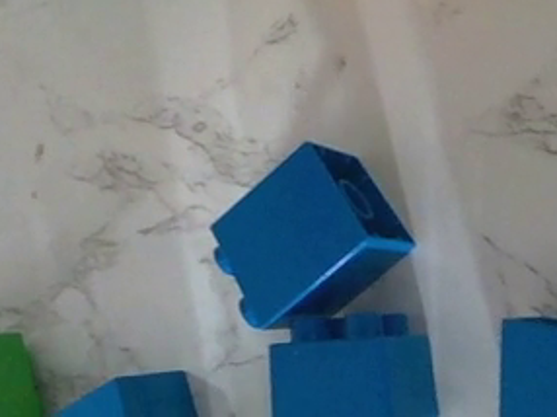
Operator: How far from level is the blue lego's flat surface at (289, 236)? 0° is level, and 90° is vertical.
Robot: 1 deg
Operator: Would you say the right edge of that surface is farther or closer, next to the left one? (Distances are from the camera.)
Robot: closer
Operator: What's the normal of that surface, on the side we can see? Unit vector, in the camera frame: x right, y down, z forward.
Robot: x=-0.52, y=-0.09, z=-0.85
